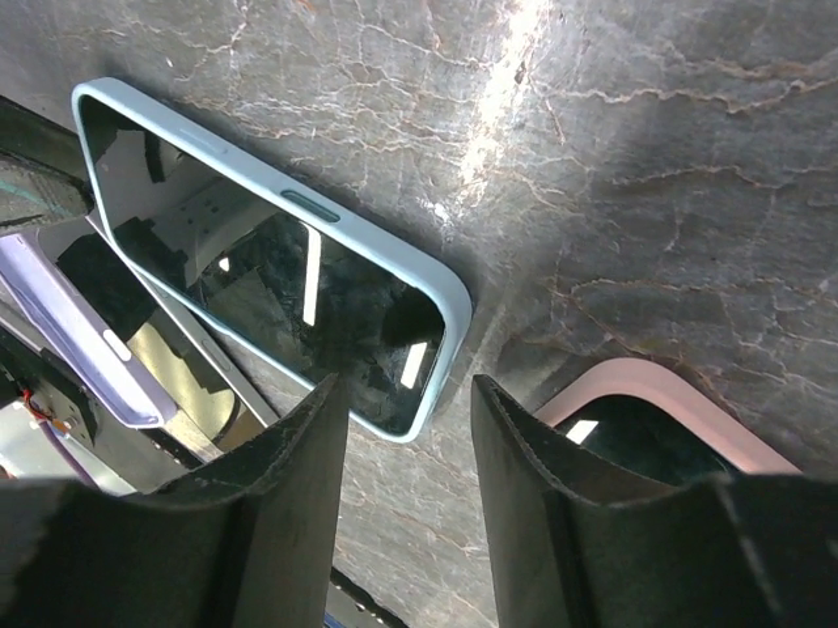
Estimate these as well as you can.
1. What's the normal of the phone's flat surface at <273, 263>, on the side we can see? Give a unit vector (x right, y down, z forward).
(-0.50, 0.53, -0.68)
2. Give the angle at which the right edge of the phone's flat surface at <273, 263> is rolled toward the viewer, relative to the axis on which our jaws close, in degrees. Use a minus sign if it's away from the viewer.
31
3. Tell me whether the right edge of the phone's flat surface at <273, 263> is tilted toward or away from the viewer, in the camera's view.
toward the viewer
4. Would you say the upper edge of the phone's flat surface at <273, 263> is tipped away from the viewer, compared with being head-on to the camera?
no
